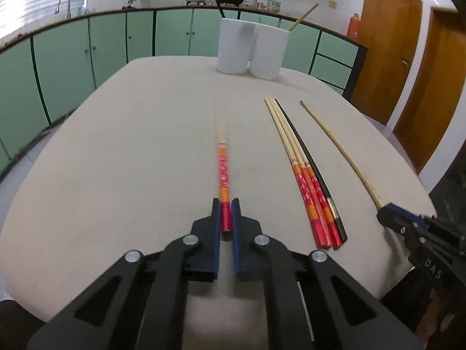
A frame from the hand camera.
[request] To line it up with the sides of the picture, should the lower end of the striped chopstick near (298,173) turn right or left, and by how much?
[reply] Turn it left by 21°
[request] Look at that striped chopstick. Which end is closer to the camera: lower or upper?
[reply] Lower
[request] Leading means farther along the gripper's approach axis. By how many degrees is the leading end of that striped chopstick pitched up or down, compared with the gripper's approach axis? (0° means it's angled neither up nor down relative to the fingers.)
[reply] Up by 27°
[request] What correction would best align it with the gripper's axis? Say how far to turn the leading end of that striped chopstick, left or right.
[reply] Turn it right by 1°
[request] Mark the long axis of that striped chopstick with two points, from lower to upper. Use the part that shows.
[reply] (322,249) and (265,98)
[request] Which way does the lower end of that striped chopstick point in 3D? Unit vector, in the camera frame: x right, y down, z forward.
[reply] (0.05, 0.74, -0.67)
